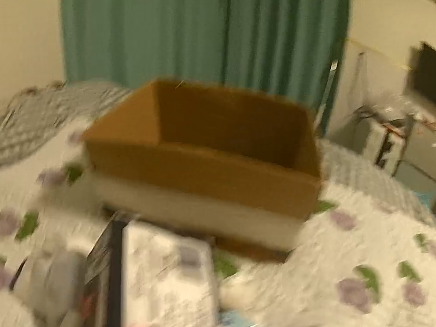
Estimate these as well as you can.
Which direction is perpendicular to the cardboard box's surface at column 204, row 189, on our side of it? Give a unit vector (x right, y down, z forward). [-0.17, 0.50, -0.85]
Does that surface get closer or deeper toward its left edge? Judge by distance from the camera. Deeper
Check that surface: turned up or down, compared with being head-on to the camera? Down
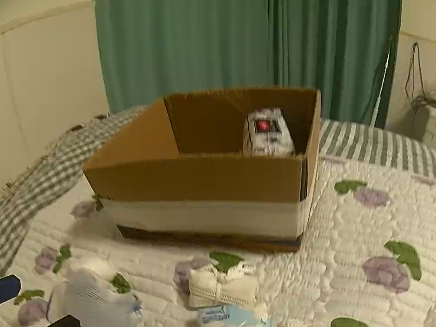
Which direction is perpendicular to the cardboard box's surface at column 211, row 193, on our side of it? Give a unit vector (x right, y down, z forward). [-0.28, 0.52, -0.81]
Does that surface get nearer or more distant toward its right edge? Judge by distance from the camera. Nearer
